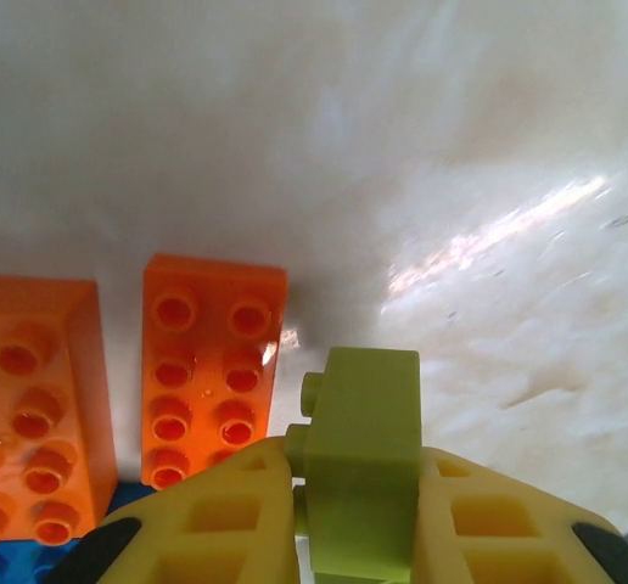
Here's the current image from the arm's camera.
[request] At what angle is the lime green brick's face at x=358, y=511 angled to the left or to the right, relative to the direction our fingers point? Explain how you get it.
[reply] Normal (right, down, forward): [-0.14, 0.41, -0.90]
Fingers: [0.08, -0.43, 0.90]
Result: left by 3 deg
